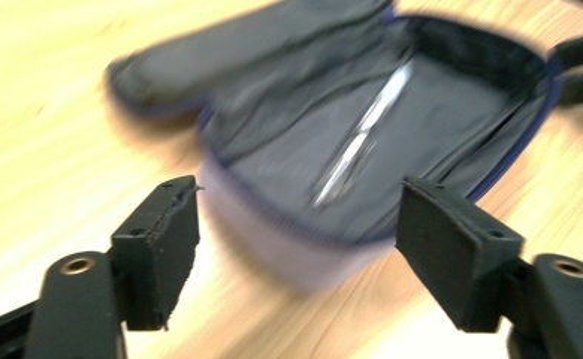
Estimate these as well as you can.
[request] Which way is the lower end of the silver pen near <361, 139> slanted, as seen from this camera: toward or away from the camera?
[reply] toward the camera
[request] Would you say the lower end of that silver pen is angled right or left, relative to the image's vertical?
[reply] left
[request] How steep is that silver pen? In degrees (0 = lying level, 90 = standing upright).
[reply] 4 degrees
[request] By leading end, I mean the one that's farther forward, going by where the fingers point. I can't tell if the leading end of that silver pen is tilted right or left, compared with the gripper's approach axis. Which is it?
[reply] right
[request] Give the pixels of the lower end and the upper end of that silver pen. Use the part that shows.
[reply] <319, 209> and <408, 59>
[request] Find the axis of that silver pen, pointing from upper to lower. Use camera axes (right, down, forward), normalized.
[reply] x=-0.49, y=0.72, z=-0.49
